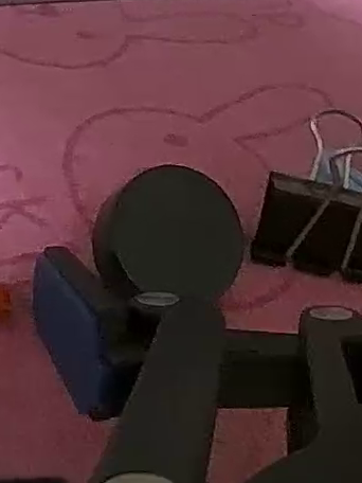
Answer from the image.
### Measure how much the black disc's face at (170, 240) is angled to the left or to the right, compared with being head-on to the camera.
23 degrees right.

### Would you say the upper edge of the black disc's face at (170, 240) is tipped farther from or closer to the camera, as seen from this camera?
Farther.

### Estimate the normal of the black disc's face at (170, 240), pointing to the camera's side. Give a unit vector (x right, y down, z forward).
(0.38, -0.25, -0.89)

